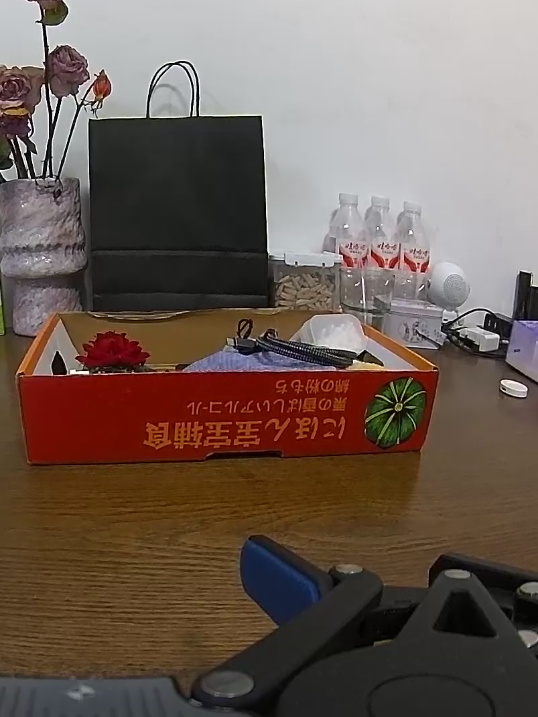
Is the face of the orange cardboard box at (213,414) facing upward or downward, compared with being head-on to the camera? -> Down
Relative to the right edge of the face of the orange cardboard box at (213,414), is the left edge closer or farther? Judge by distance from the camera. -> Closer
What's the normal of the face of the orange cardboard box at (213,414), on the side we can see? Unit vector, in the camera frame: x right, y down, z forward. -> [0.27, 0.34, -0.90]
